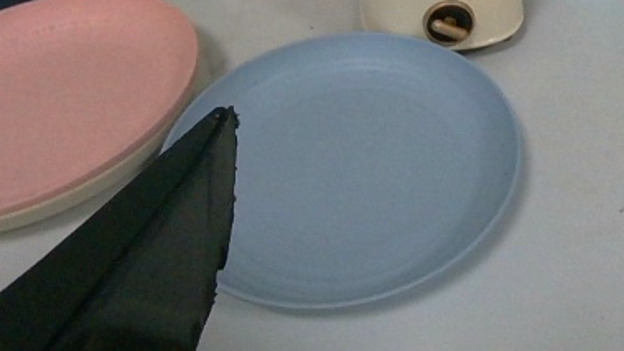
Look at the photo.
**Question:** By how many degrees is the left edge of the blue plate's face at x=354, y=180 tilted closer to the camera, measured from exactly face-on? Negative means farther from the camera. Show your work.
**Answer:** Normal (right, down, forward): (-0.13, -0.66, -0.74)
Result: -7

